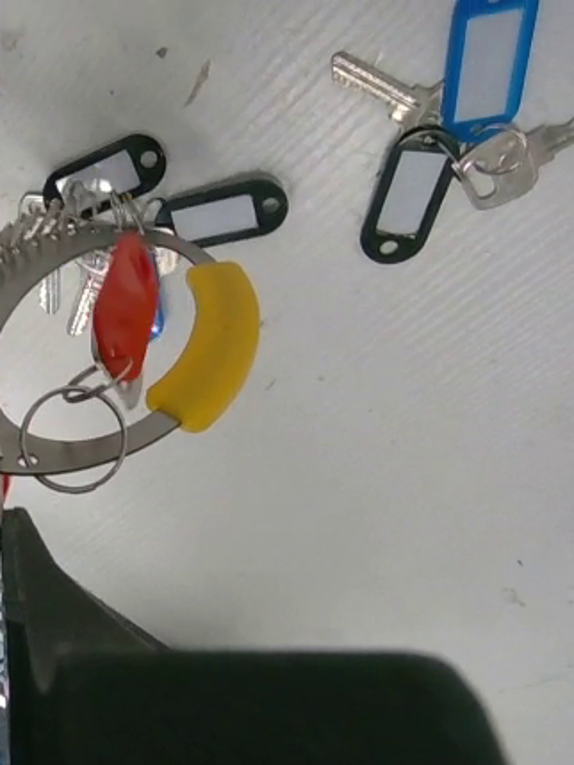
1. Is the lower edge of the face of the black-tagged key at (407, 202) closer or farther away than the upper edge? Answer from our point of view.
Farther away.
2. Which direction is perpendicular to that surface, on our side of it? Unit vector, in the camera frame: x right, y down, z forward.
x=-0.01, y=0.58, z=-0.82
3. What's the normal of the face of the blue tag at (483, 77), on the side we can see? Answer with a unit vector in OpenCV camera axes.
x=0.07, y=0.52, z=-0.85
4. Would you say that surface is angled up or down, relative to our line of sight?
Down.
